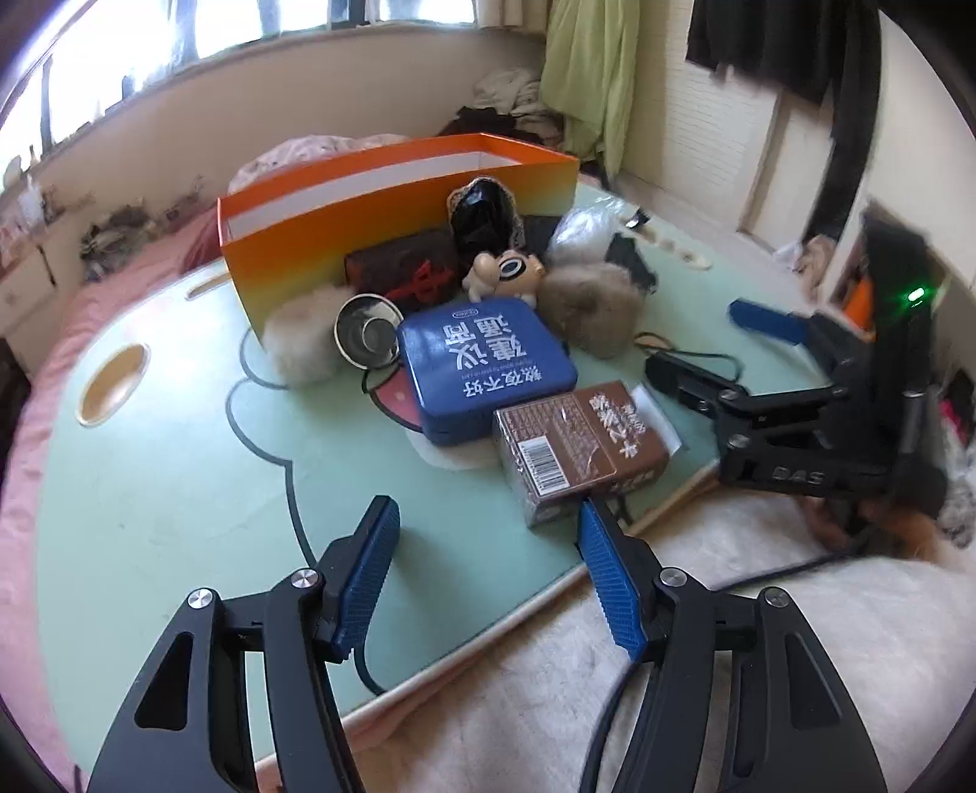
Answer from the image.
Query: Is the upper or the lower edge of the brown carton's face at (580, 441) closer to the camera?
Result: the lower edge
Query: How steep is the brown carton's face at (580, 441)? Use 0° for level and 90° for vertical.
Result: 3°
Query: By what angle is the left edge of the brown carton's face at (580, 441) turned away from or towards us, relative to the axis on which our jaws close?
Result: 0°
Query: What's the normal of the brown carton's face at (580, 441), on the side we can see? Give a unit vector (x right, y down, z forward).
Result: x=0.02, y=-0.65, z=-0.76
